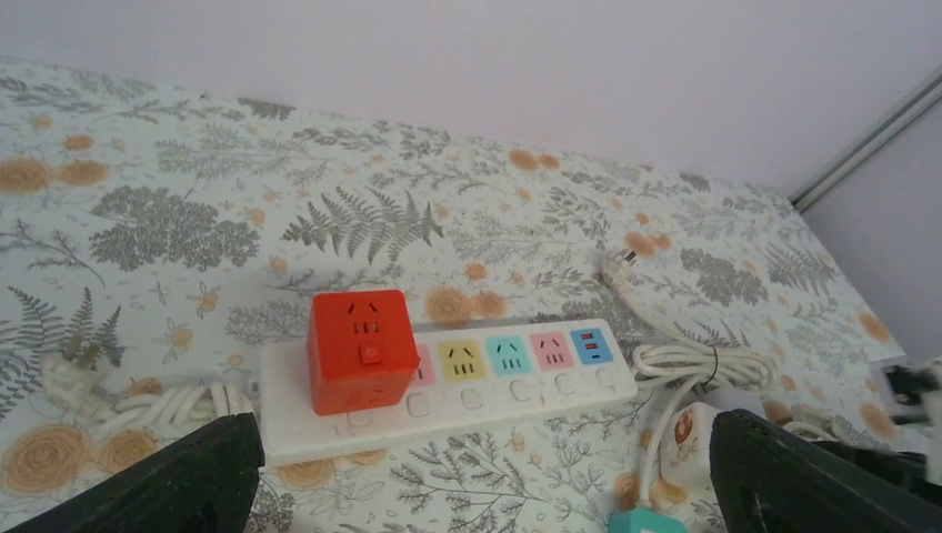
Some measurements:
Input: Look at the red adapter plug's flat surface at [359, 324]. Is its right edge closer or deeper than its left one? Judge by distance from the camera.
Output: Deeper
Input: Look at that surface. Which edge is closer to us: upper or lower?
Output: The lower edge
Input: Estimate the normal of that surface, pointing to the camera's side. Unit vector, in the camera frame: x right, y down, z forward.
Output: x=0.31, y=-0.59, z=-0.75
